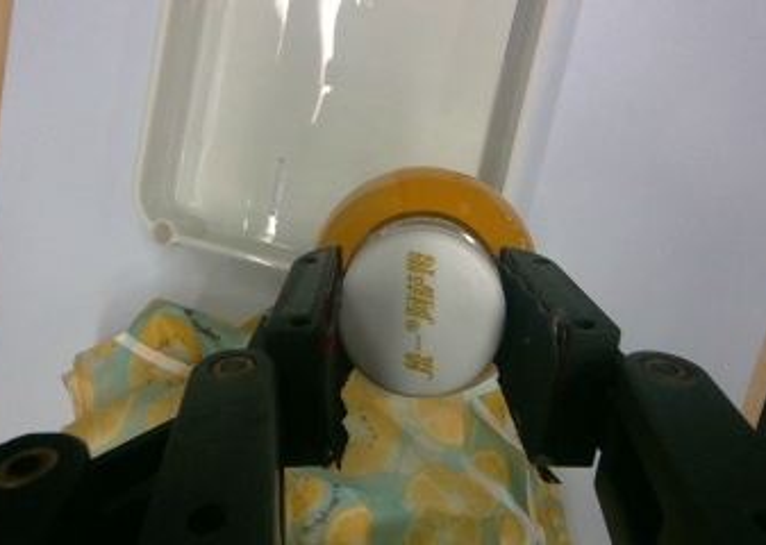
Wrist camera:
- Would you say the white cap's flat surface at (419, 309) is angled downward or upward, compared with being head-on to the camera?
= downward
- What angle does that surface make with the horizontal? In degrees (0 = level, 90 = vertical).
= 4 degrees
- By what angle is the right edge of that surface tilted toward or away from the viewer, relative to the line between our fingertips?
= toward the viewer by 6 degrees
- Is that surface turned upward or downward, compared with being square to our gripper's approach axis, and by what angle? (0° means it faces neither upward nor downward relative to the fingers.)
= upward by 9 degrees
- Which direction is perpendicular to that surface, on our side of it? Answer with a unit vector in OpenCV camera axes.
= [-0.08, 0.15, -0.98]
